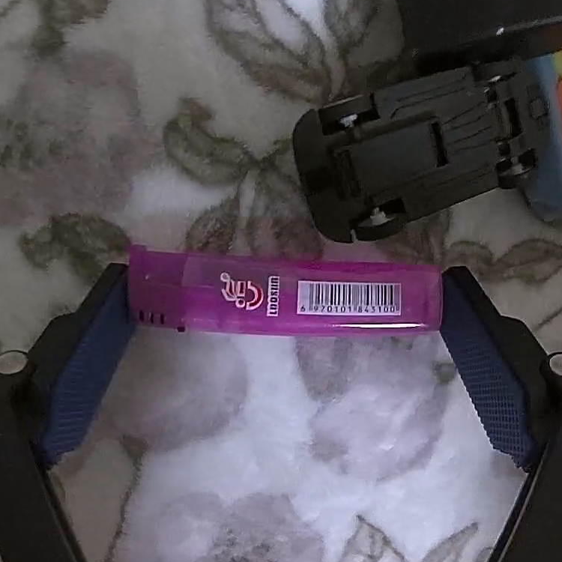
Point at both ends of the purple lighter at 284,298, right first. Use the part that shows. 443,300 and 125,284
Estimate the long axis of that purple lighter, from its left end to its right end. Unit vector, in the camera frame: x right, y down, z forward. (1.00, 0.05, 0.06)
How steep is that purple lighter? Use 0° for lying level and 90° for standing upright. 2°.
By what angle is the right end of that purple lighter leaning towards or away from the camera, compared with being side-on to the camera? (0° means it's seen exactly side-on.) Away from the camera by 4°.
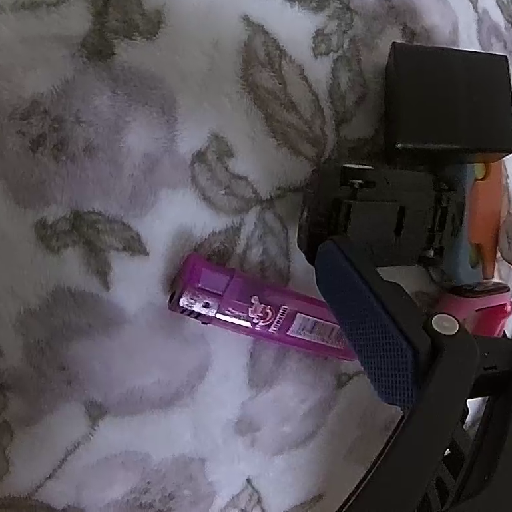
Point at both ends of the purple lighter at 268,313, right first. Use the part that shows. 362,344 and 175,277
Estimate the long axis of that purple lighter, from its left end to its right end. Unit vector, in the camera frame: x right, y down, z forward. (0.82, 0.38, 0.42)
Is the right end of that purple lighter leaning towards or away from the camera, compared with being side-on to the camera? Away from the camera.
